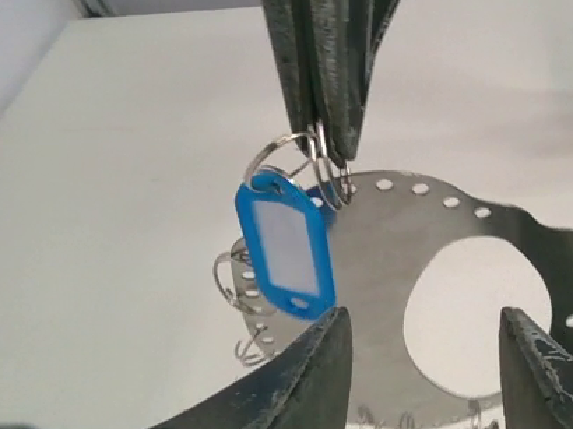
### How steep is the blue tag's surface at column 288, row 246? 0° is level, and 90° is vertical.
72 degrees.

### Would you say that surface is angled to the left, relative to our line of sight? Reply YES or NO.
YES

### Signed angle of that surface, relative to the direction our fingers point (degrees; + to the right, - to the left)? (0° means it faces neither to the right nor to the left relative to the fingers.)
-20

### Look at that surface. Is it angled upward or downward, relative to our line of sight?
Downward.

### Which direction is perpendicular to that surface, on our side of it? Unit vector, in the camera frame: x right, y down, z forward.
[-0.50, 0.56, -0.66]

